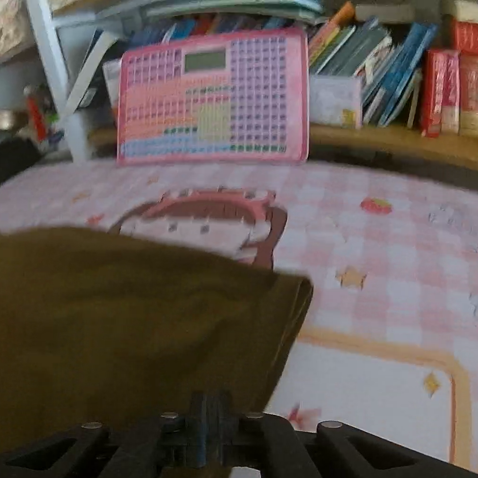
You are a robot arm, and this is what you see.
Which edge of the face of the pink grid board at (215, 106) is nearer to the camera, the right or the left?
right
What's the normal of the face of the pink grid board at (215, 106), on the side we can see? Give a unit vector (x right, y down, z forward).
x=-0.29, y=0.10, z=-0.95
